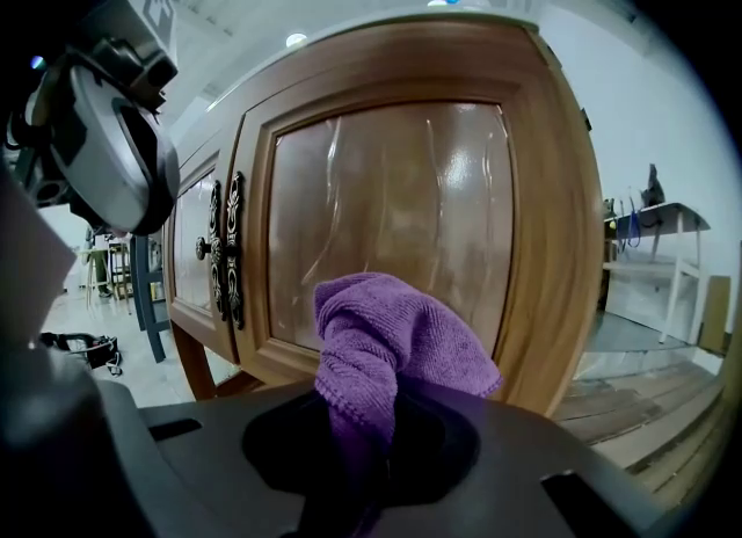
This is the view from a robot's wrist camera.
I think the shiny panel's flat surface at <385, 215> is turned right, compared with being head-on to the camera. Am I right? nope
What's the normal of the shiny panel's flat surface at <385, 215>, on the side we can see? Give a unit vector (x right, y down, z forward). x=-0.30, y=0.04, z=-0.95
